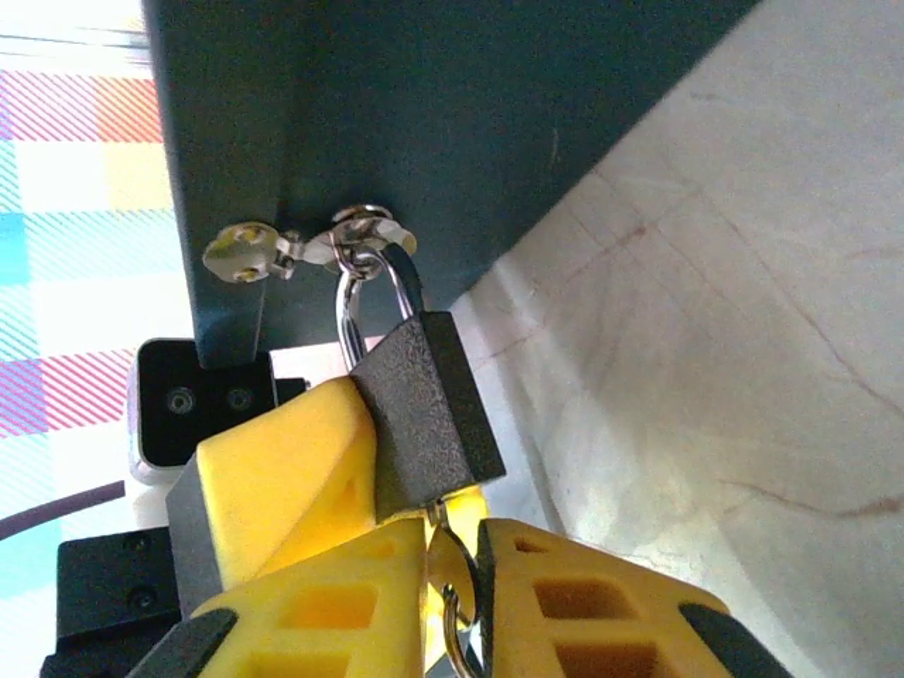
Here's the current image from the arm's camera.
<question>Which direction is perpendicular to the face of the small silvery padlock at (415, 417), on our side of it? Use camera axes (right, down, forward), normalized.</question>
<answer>x=-0.75, y=0.04, z=-0.66</answer>
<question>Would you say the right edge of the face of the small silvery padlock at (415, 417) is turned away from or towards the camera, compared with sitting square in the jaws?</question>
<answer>Towards the camera</answer>
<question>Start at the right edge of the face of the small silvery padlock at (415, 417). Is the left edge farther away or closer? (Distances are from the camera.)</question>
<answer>Farther away</answer>
